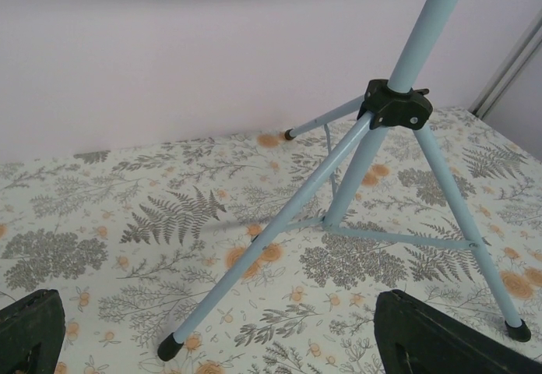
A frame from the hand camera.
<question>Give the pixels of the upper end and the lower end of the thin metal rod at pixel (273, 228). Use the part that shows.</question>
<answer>(373, 114) and (175, 340)</answer>
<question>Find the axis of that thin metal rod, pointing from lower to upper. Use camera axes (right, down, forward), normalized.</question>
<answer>[0.64, -0.76, -0.07]</answer>
